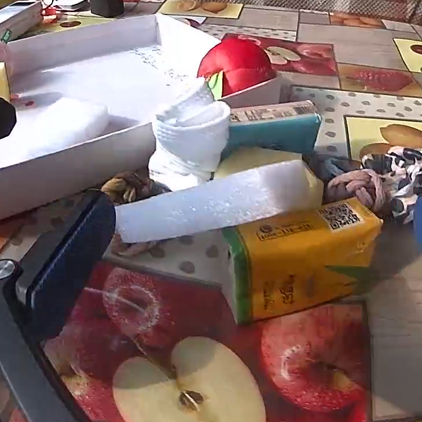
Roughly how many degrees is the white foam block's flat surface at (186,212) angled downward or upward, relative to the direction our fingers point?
9° upward
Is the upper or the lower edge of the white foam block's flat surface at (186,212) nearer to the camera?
the upper edge
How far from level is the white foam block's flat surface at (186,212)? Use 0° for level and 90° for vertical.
71°
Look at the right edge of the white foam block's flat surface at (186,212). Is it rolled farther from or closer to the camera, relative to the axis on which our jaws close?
closer to the camera
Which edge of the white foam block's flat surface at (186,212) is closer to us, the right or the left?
the right edge
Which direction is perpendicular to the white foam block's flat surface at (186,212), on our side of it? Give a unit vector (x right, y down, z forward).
x=-0.44, y=0.40, z=-0.81
